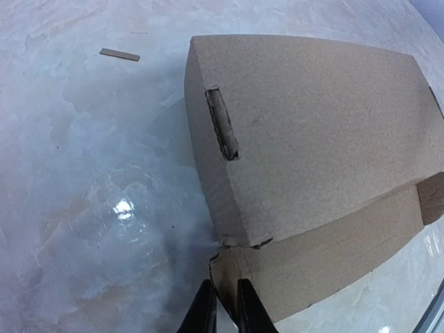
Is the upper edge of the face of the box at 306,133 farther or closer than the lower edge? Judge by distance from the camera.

farther

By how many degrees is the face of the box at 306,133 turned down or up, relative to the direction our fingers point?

41 deg up

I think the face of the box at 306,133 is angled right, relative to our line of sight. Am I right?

yes

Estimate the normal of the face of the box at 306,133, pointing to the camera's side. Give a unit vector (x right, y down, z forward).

[0.19, -0.26, -0.95]

